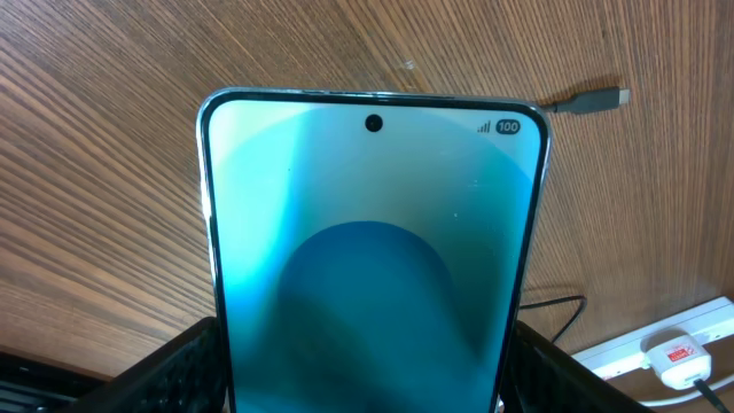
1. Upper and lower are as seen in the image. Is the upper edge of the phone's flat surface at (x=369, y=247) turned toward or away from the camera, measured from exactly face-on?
toward the camera
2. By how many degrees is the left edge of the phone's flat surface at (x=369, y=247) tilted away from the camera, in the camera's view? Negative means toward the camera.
1
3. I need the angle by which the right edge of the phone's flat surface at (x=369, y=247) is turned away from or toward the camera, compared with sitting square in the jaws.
toward the camera by 1°
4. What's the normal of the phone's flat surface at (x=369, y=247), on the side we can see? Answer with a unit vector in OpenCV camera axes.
(-0.03, 0.39, -0.92)
